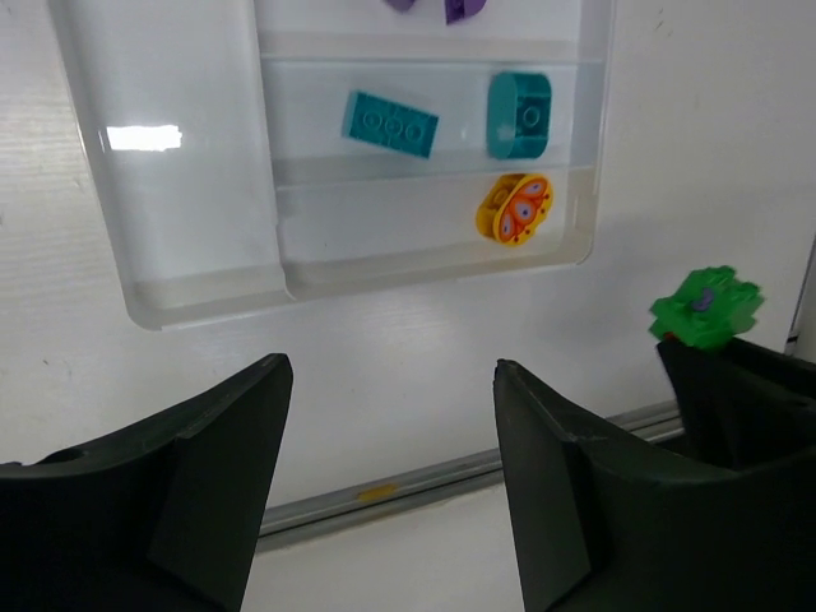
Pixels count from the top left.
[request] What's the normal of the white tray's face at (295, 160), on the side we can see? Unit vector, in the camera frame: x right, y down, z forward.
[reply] [0.35, 0.32, -0.88]
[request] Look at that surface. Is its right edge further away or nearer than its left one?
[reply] further away
